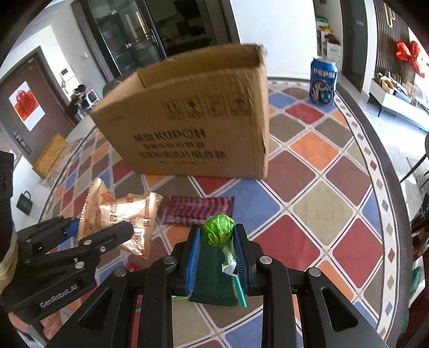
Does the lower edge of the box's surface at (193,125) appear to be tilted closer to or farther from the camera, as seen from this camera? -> farther
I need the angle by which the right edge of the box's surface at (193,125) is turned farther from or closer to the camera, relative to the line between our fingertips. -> 12° closer
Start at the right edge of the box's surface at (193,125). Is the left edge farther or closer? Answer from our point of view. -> farther
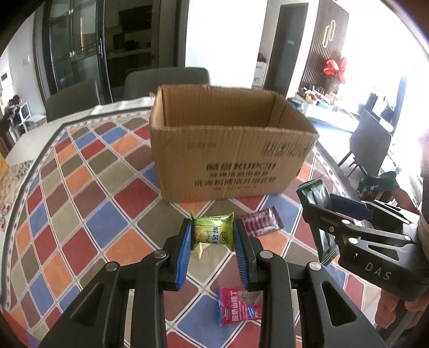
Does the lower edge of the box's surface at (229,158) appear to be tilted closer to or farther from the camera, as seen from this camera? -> farther
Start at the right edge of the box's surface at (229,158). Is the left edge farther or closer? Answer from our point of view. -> closer
